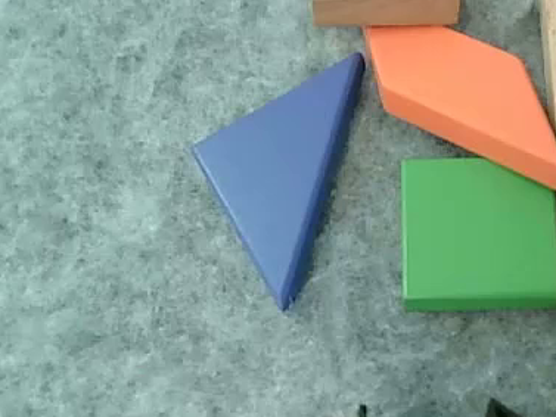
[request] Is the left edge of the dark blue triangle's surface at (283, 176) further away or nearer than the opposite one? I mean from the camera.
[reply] Further away.
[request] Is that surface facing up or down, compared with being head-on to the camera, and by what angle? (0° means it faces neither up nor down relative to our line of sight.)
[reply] Up by 26°.
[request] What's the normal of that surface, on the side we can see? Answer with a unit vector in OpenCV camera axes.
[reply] (-0.25, -0.38, -0.89)
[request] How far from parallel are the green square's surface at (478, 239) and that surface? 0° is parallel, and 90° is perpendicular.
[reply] 2°.
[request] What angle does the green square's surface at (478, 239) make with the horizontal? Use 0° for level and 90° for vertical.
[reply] 4°.
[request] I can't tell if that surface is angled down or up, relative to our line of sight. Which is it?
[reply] Up.
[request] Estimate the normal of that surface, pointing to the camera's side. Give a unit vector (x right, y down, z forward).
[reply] (-0.23, -0.41, -0.89)
